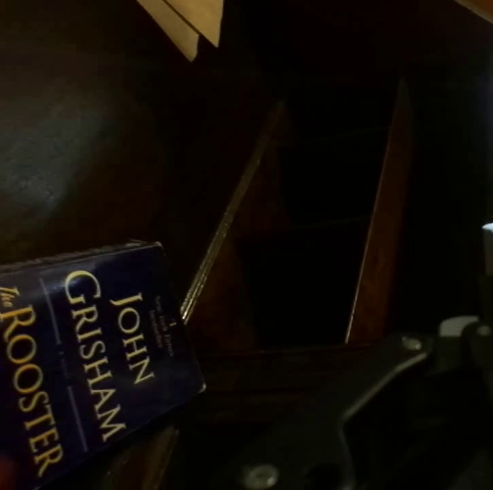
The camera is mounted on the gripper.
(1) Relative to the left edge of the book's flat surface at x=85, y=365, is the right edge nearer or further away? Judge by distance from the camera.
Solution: Further away.
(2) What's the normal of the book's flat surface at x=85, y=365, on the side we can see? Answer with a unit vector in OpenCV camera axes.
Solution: [0.82, -0.13, -0.56]
